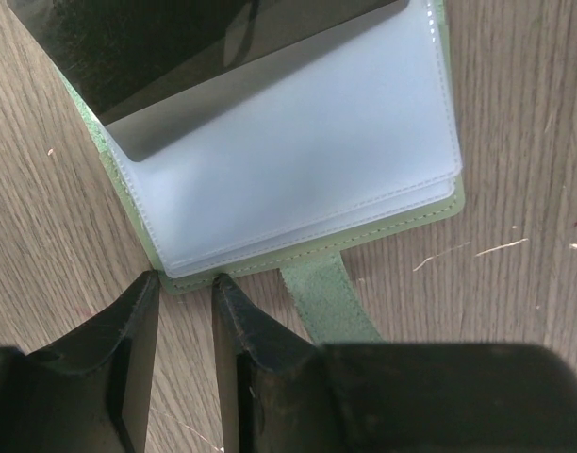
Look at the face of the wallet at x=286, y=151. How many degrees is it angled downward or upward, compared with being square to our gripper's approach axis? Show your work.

Normal (right, down, forward): x=0.18, y=0.42, z=-0.89
Fingers: x=-0.15, y=-0.76, z=0.63
Result: up by 25°

